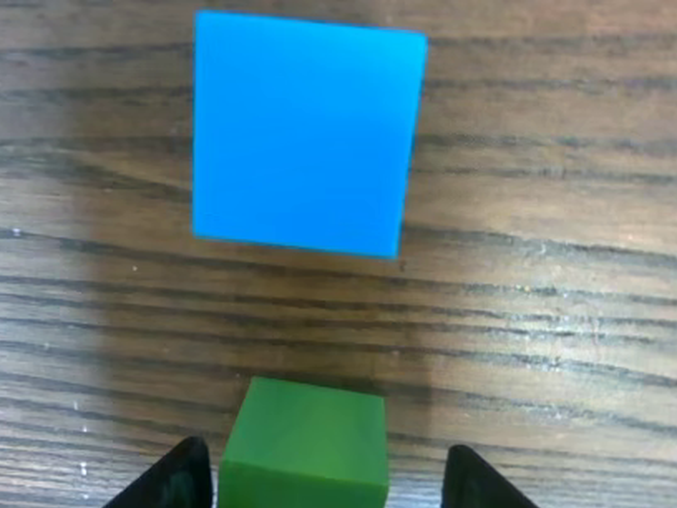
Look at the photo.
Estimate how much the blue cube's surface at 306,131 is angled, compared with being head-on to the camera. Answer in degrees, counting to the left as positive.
6
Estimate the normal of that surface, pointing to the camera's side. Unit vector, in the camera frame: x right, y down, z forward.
x=-0.05, y=0.22, z=-0.97
